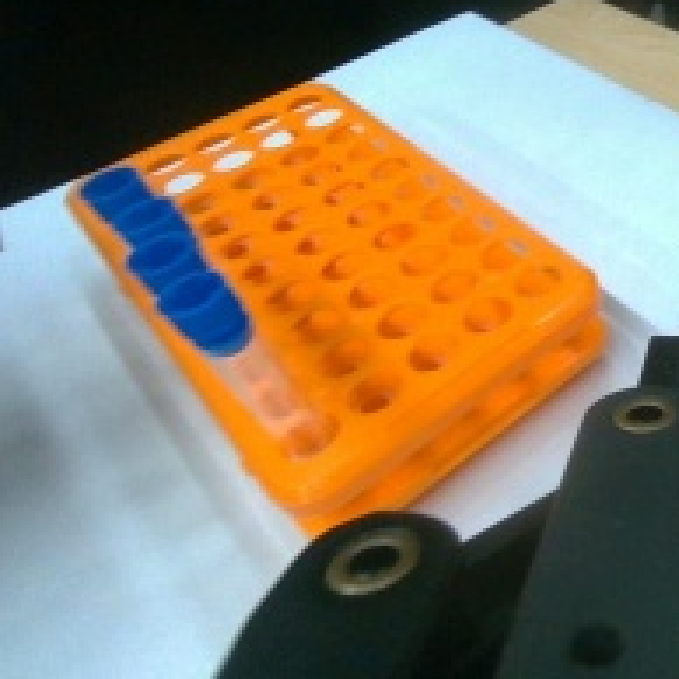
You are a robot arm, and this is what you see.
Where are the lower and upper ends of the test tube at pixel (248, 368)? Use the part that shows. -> (314, 452) and (179, 278)
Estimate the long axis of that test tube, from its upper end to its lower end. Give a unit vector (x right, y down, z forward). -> (0.33, 0.61, 0.72)
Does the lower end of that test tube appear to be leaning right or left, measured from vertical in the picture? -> Right.
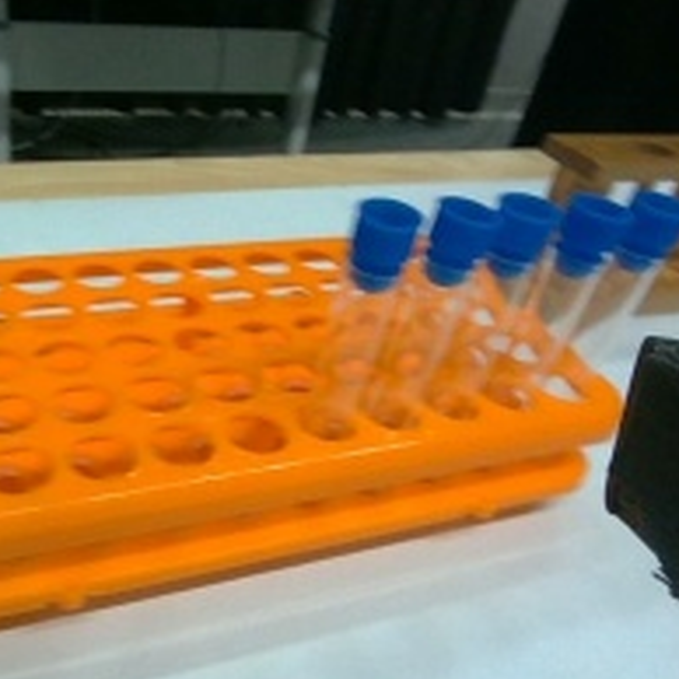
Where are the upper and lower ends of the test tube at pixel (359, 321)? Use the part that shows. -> (394, 200) and (325, 438)
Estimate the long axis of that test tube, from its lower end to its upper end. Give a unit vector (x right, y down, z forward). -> (0.21, -0.77, -0.61)
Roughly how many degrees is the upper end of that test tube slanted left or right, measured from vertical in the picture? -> Right by 16 deg.
